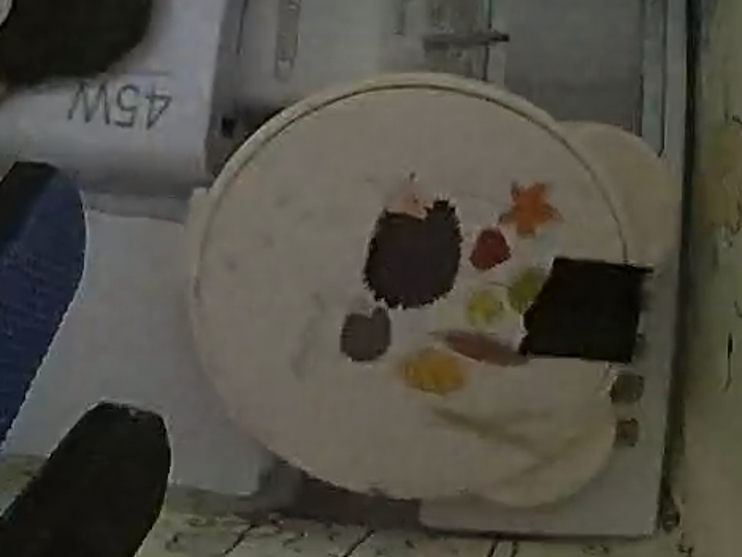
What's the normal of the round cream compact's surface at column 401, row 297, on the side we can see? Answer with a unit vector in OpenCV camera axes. [-0.02, 0.10, -1.00]
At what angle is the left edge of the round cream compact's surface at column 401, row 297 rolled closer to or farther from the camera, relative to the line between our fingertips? Closer to the camera by 2 deg.
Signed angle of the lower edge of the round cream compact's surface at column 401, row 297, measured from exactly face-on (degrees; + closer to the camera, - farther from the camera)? -7
